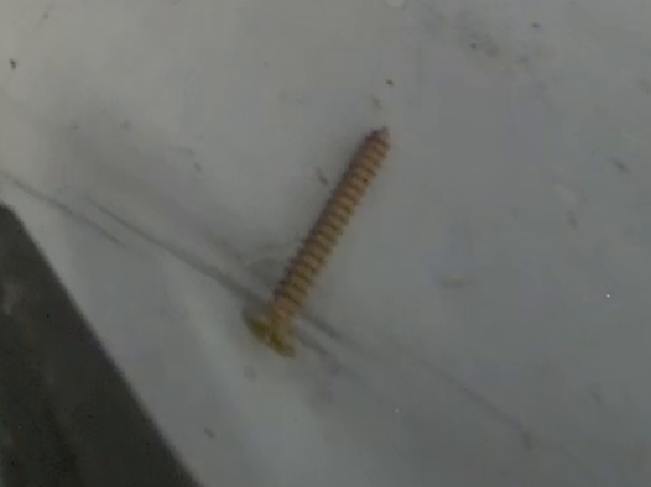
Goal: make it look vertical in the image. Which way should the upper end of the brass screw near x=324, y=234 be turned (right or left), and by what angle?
turn it left by 30 deg

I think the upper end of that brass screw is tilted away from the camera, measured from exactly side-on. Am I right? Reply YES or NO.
YES

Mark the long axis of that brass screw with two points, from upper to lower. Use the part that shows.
x=386, y=128 and x=261, y=342

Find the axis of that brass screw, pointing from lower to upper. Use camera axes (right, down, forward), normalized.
(0.50, -0.77, 0.40)

